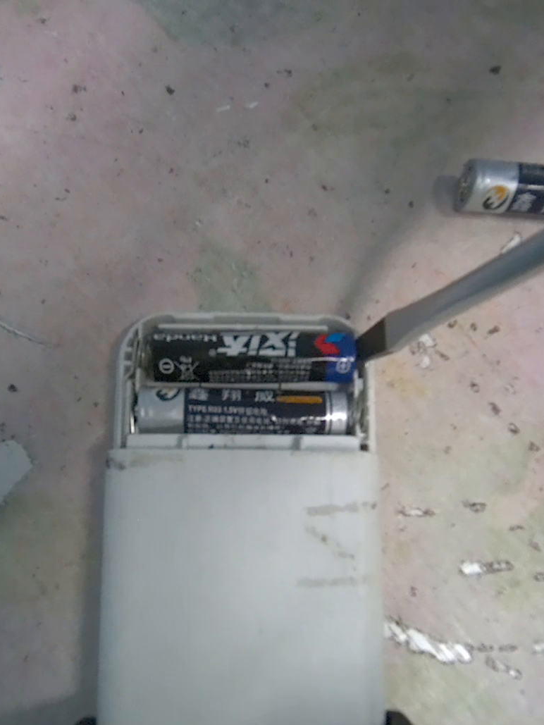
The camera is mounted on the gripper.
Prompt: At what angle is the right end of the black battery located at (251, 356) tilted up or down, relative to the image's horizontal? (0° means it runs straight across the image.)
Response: 1° up

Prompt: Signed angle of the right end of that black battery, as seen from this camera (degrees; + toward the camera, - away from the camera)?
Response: -1

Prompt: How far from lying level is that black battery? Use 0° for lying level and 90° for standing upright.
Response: 0°

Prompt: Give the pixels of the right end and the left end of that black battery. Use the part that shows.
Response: (356, 355) and (148, 358)

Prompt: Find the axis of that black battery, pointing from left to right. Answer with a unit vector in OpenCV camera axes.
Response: [1.00, 0.00, 0.06]

